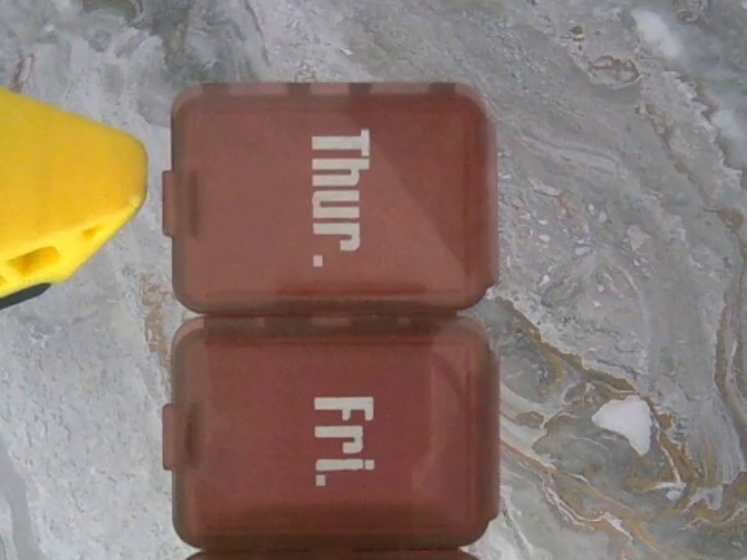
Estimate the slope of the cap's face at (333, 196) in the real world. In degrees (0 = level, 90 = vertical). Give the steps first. Normal (right, down, forward): [0.07, -0.14, -0.99]
Up: [-0.22, -0.45, -0.86]
Result: 26°
